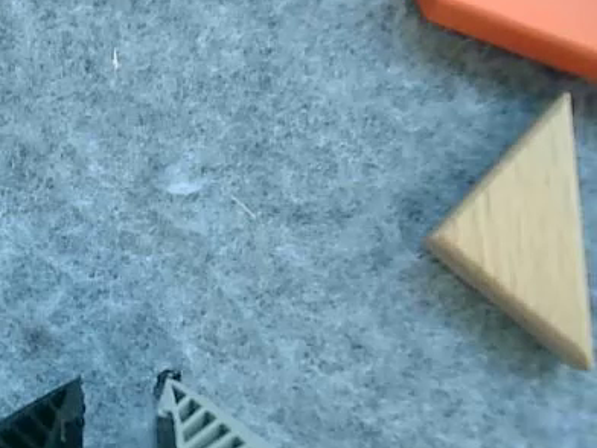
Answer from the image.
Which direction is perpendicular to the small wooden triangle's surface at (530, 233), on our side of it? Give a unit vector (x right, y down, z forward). x=0.14, y=-0.18, z=-0.97
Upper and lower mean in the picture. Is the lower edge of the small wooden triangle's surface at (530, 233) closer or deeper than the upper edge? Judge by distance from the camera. Closer
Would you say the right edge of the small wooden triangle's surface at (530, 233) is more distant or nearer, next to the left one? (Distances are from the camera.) More distant
